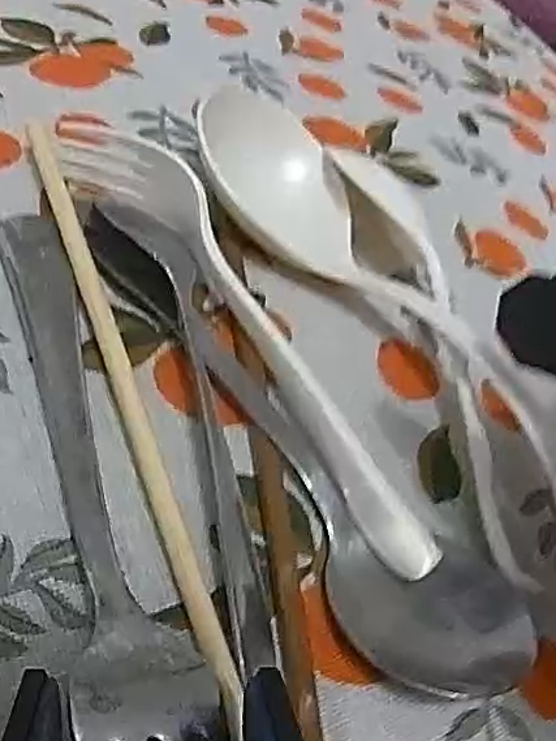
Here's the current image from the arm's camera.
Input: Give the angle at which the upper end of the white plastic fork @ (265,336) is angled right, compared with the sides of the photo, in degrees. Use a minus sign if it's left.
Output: -34
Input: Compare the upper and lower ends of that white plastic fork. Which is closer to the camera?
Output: the lower end
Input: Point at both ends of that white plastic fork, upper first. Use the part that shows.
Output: (99,103) and (418,578)
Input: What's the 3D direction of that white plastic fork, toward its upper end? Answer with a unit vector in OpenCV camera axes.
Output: [-0.49, -0.75, 0.45]
